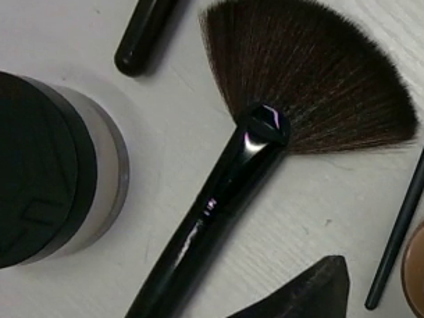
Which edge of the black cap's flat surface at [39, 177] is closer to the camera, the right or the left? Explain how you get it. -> Normal (right, down, forward): x=-0.39, y=-0.01, z=-0.92
Result: Right.
